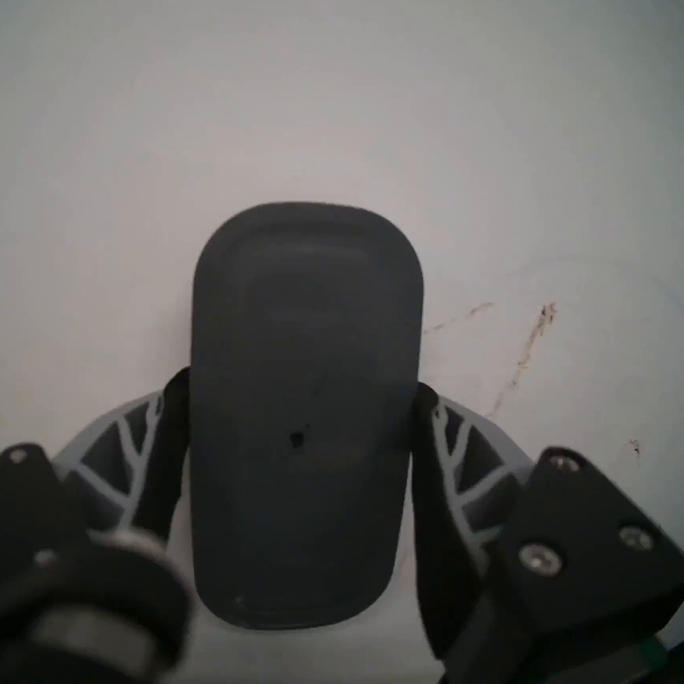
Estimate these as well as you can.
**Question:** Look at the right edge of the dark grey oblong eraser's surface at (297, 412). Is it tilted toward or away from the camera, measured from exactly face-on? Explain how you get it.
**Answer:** Normal (right, down, forward): (0.24, 0.26, -0.94)
Result: Away from the camera.

